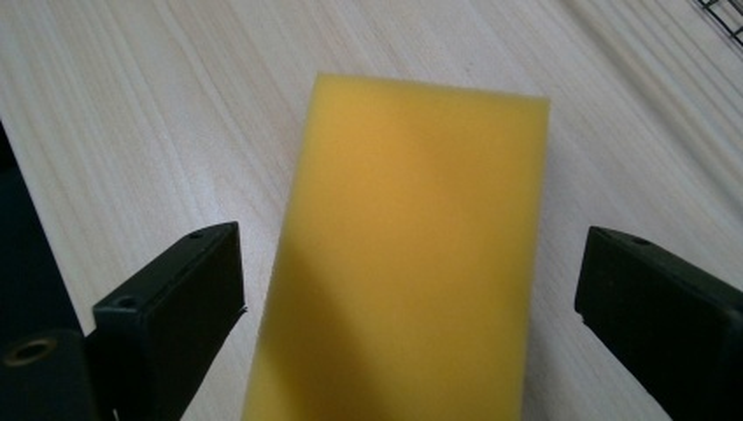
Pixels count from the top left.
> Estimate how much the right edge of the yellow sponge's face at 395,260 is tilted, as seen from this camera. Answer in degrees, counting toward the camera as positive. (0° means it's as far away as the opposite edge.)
2
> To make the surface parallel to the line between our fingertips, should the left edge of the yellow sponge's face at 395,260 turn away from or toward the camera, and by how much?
turn it 6° toward the camera
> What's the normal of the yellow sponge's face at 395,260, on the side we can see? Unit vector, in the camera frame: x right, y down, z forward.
(-0.09, -0.19, -0.98)
